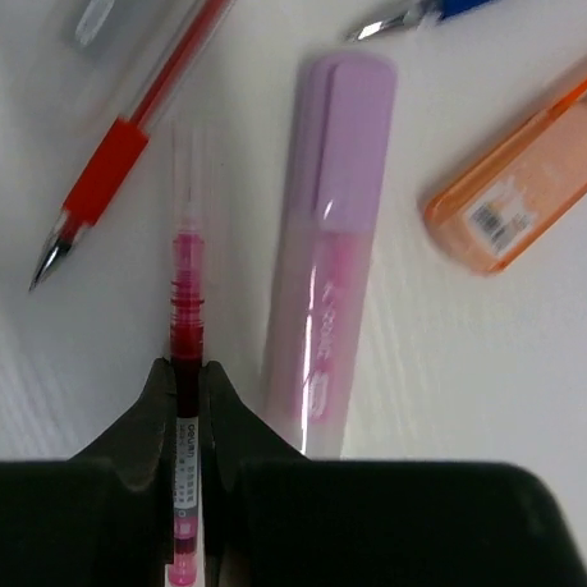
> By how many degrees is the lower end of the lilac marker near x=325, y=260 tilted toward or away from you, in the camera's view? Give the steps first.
Ends: lower x=300, y=453; upper x=350, y=52
Axis, upper to lower (right, down, forward): x=-0.11, y=0.98, z=0.18
Result: 7° away.
